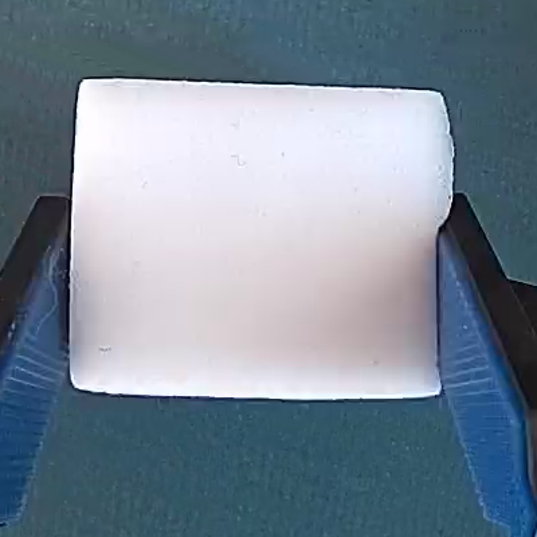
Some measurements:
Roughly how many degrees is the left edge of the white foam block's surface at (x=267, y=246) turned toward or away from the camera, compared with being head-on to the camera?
Toward by 7 degrees
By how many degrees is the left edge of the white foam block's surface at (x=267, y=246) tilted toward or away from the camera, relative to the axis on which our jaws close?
Toward by 6 degrees
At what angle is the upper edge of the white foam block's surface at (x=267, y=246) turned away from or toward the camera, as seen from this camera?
Toward by 4 degrees
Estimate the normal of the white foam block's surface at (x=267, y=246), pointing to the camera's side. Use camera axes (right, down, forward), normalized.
x=0.13, y=0.10, z=-0.99
